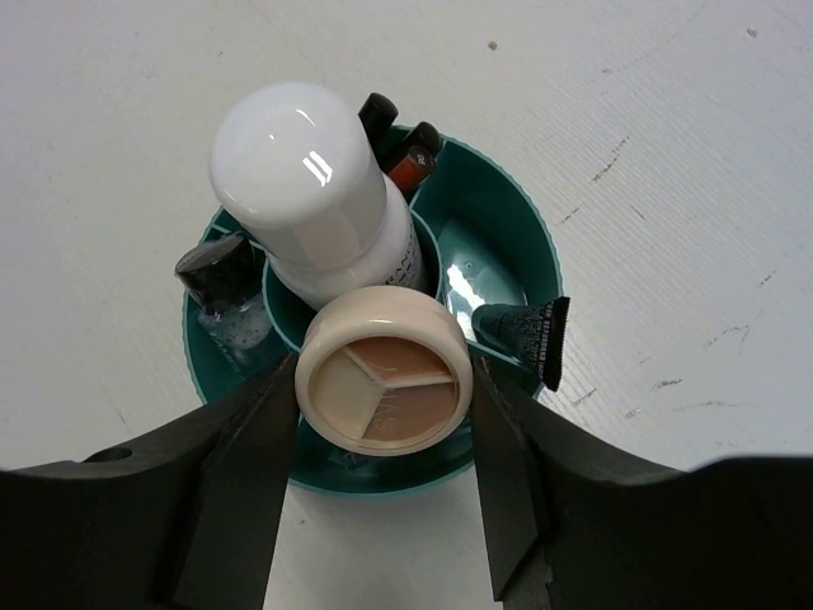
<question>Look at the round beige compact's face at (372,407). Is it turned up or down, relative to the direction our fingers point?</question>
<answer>up</answer>
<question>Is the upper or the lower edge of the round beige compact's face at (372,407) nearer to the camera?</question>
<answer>upper</answer>
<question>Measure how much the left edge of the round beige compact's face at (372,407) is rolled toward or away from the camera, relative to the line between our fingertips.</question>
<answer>2 degrees toward</answer>
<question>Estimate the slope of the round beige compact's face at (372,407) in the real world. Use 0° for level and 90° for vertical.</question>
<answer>36 degrees</answer>
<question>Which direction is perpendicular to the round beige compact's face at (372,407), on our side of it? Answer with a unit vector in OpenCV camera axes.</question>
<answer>x=0.04, y=0.34, z=-0.94</answer>
